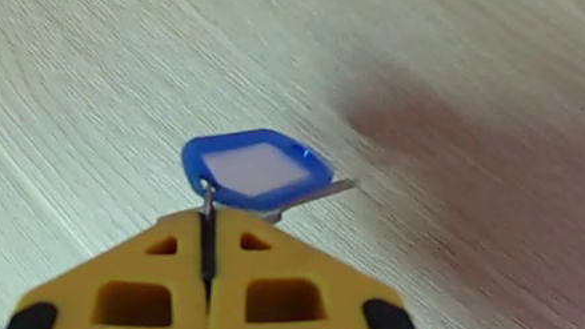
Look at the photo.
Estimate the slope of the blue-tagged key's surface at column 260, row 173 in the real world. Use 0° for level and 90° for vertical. 75 degrees
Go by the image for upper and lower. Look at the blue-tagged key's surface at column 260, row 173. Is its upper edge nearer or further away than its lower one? further away
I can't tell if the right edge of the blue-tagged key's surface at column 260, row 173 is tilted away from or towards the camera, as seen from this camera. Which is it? away from the camera
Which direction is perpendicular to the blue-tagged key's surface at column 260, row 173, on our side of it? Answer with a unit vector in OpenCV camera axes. (0.54, -0.71, -0.45)
